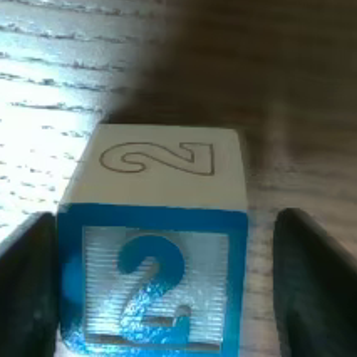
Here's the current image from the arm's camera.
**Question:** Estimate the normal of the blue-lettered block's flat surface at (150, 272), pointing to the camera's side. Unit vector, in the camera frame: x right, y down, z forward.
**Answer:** [-0.01, 0.43, -0.90]

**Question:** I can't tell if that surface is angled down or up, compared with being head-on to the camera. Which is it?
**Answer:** Down.

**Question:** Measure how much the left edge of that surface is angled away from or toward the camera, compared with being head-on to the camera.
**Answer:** Away by 4°.

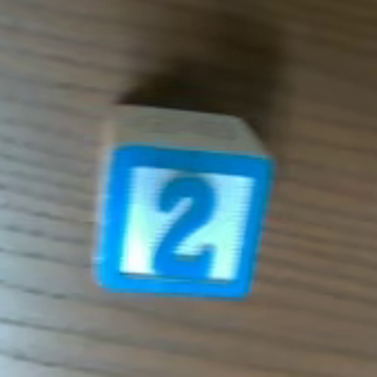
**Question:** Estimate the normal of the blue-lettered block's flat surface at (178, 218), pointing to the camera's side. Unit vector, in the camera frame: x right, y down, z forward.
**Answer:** [0.09, 0.34, -0.94]

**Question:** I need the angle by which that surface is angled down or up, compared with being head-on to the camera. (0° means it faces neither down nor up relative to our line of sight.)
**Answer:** Down by 22°.

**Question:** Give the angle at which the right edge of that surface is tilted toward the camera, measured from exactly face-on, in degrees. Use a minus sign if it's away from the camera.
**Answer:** -5

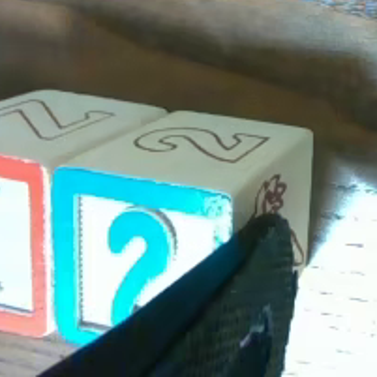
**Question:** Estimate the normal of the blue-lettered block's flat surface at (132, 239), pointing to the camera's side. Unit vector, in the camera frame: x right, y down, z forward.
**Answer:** [-0.52, 0.32, -0.79]

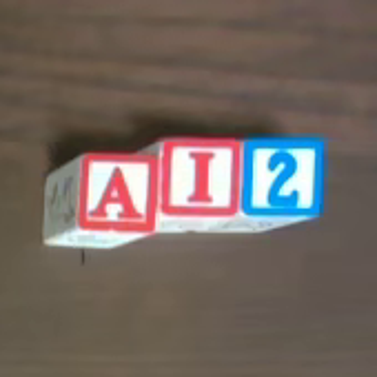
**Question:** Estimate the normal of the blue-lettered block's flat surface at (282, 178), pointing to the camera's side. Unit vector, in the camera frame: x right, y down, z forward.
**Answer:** [0.52, -0.23, -0.82]

